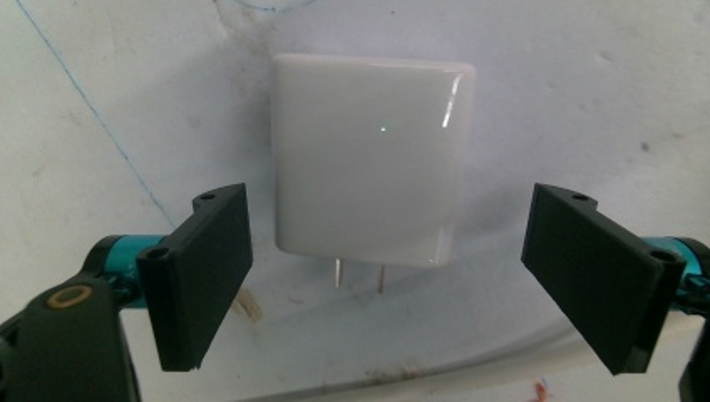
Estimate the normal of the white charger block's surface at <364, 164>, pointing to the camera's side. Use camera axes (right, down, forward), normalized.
(-0.11, 0.28, -0.95)
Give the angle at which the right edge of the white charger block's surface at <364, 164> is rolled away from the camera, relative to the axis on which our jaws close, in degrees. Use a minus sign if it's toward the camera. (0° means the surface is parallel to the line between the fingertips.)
-6
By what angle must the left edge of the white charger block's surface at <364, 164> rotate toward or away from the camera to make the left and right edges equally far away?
Turn it 5° toward the camera.
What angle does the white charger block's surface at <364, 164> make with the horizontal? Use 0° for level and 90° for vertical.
3°.
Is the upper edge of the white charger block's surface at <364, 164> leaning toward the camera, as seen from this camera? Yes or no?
Yes.
